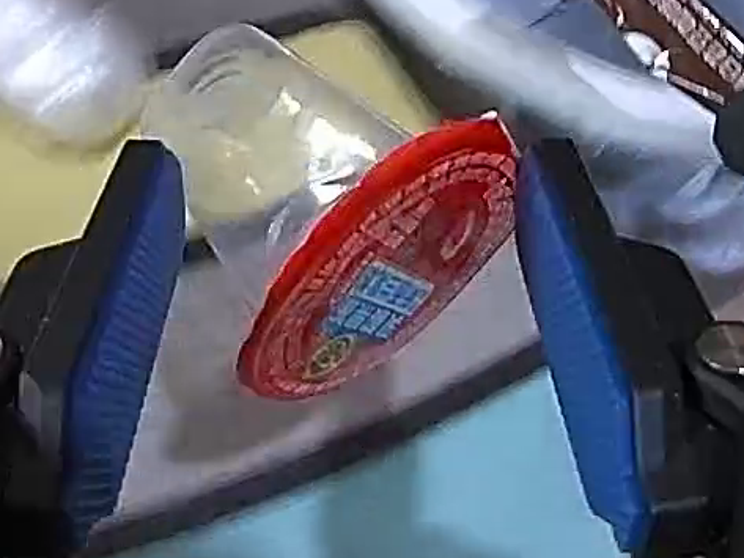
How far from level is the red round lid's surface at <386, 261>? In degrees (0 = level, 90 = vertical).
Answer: 81 degrees.
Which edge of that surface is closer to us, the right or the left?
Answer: Left.
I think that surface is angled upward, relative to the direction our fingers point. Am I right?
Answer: Nope.
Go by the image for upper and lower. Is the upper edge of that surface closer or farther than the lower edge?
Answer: Closer.
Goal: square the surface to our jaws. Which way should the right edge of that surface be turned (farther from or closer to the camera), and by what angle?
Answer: Turn it 38 degrees closer to the camera.
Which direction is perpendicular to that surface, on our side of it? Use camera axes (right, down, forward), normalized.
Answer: [0.63, 0.67, -0.40]
